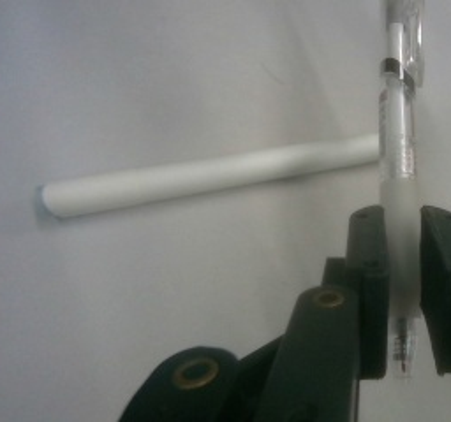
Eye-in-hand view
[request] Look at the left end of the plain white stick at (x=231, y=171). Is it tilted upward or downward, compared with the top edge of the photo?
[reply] down
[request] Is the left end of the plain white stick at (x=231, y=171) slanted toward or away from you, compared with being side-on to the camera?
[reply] toward
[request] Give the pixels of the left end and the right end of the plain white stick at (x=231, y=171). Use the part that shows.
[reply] (x=42, y=202) and (x=379, y=148)
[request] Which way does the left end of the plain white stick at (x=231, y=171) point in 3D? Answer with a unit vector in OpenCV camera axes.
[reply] x=-0.97, y=0.21, z=-0.12
